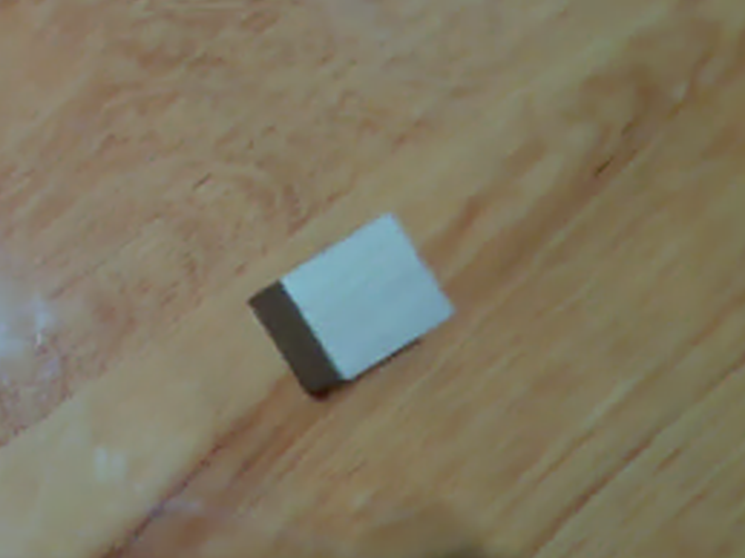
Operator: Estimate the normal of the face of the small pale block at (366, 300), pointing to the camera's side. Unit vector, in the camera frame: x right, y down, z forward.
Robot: (0.34, -0.13, -0.93)
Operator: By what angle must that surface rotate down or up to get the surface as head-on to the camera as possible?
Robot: turn it down by 7°
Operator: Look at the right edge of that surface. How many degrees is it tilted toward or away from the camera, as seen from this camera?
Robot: away from the camera by 20°
